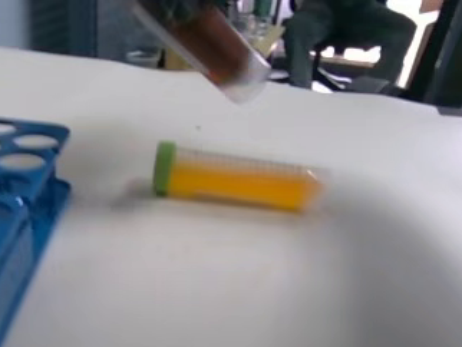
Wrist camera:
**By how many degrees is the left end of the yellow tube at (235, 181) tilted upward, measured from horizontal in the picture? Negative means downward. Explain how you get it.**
Ends: left (154, 170); right (319, 193)
Result: 8

